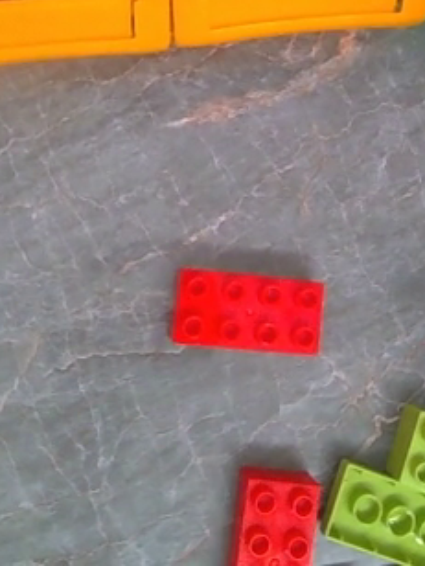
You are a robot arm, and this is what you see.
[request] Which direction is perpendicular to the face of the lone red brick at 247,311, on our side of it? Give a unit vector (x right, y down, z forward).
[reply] (0.13, 0.00, -0.99)
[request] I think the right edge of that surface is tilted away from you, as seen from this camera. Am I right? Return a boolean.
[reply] True
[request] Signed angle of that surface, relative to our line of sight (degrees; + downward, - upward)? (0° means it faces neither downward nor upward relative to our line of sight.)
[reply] 2
